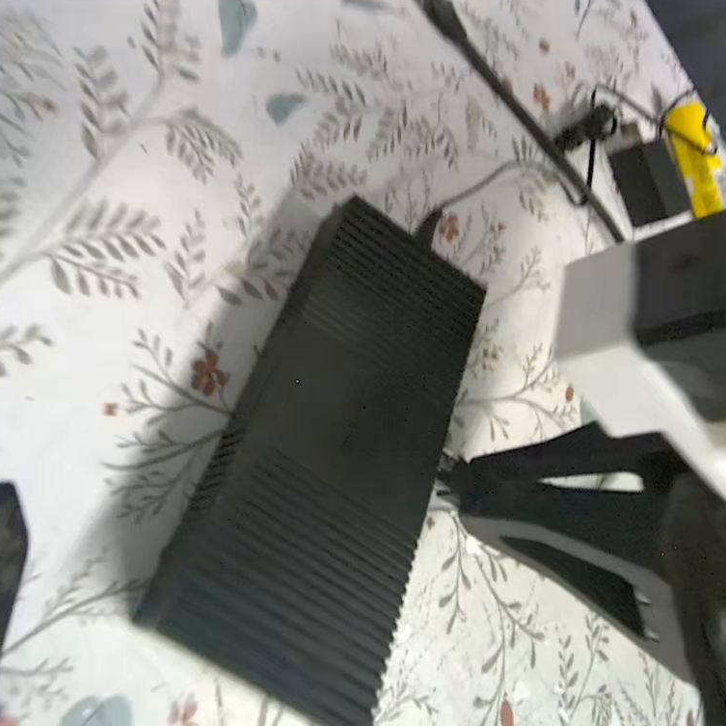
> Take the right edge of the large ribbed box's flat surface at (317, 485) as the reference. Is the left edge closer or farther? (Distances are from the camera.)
Closer
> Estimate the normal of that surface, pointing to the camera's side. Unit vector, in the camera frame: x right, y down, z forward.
(0.49, -0.20, -0.85)
